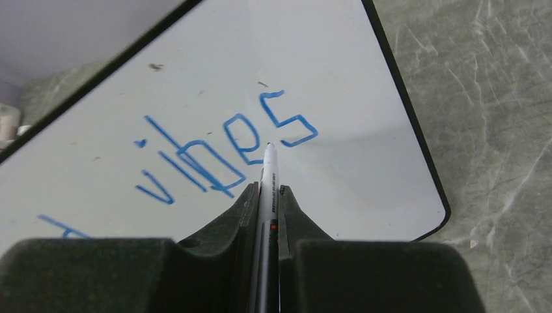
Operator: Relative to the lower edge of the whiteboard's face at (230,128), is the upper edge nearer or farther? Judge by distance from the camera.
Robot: Nearer.
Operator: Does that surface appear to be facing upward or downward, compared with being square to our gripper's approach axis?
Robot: Up.
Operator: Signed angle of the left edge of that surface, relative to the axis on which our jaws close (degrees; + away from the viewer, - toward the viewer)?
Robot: -9
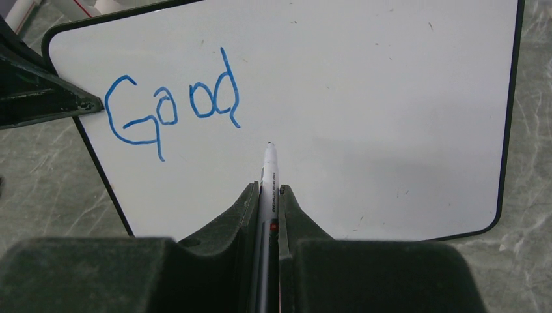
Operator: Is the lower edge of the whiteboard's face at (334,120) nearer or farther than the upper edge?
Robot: Farther.
